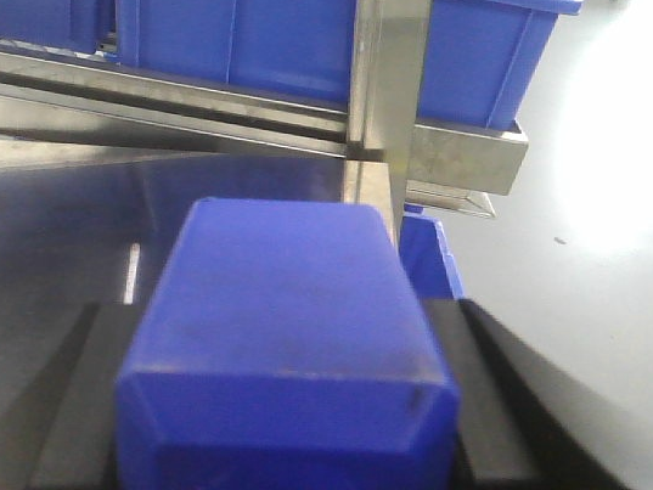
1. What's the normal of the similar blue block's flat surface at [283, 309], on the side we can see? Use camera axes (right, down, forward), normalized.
[0.02, -0.90, -0.44]
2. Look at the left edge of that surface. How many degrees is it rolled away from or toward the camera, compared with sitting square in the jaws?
Away by 2°.
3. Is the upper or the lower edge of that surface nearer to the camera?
Lower.
